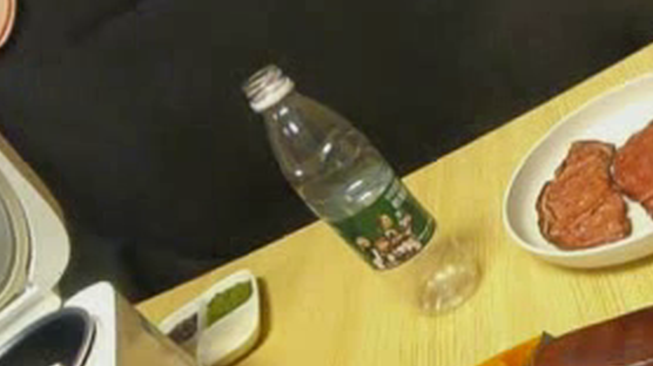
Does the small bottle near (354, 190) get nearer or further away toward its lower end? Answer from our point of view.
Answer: further away
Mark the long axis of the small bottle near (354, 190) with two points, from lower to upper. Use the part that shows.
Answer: (466, 298) and (250, 77)
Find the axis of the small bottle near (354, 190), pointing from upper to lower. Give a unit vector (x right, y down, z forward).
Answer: (0.64, 0.74, 0.21)
